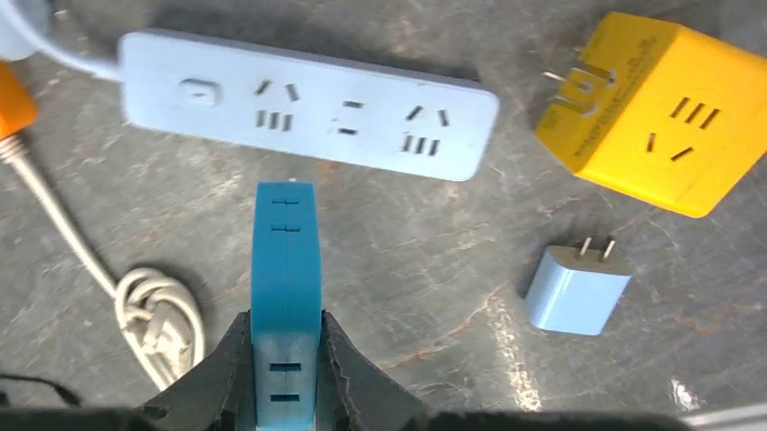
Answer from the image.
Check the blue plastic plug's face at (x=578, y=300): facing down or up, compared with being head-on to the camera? down
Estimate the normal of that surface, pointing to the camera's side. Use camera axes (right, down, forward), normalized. x=0.05, y=0.44, z=-0.90
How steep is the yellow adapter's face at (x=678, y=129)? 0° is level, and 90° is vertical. 0°
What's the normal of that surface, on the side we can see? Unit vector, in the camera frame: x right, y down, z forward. x=0.05, y=0.46, z=-0.89
